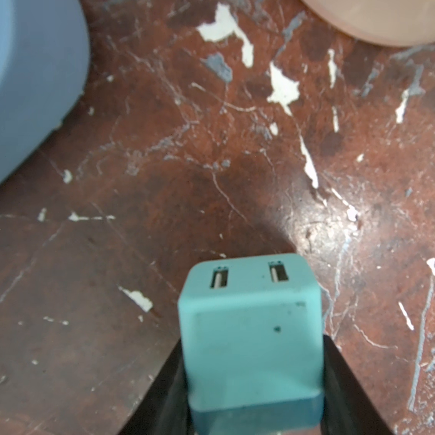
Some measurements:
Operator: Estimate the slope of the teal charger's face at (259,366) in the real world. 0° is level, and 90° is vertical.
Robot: 6°
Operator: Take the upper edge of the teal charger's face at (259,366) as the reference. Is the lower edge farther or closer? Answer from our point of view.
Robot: Farther
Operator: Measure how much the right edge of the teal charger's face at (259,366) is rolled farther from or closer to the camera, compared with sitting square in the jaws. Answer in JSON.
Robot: {"direction": "farther", "degrees": 4}
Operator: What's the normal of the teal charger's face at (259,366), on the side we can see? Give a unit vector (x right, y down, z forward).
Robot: [-0.09, 0.22, -0.97]
